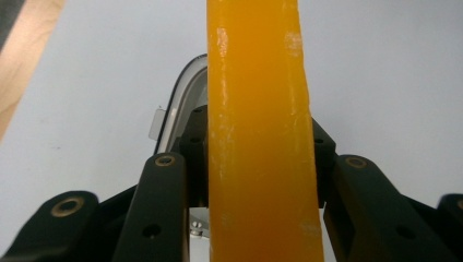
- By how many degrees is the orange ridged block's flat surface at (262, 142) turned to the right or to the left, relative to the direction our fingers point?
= 1° to the right
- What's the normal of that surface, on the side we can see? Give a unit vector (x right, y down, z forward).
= [0.02, -0.17, -0.98]
